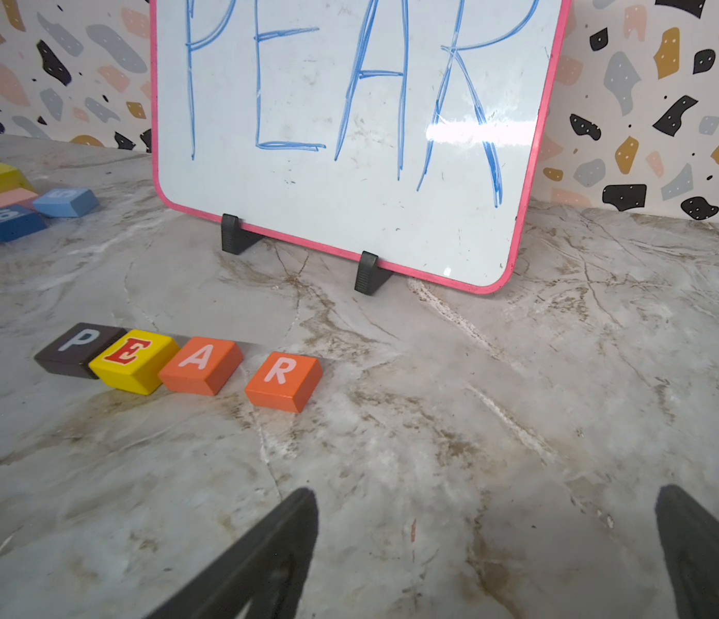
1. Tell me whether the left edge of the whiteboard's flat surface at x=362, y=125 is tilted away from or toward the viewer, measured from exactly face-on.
away
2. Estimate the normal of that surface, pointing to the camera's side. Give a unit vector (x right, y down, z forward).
(-0.55, 0.18, -0.82)
